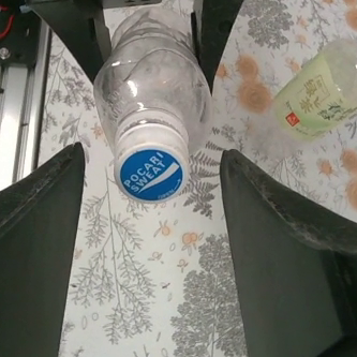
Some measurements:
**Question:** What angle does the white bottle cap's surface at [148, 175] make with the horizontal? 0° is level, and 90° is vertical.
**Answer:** 46°

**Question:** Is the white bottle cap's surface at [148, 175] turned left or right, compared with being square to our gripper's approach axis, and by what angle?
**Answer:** 5° right

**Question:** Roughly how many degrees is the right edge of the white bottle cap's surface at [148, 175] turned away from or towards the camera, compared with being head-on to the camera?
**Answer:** 3° away

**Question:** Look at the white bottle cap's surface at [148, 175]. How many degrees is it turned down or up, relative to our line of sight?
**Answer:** 32° down

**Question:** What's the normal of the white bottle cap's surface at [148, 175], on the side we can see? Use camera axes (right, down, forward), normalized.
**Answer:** x=0.11, y=0.53, z=-0.84

